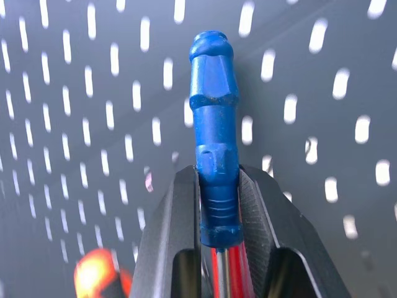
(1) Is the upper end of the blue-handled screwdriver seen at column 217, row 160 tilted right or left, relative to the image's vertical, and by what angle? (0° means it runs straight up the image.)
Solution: 2 degrees left.
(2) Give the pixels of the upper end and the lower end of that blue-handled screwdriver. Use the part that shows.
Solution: column 212, row 30 and column 222, row 296
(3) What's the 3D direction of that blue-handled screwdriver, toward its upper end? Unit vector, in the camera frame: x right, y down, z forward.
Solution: x=-0.04, y=-1.00, z=0.01
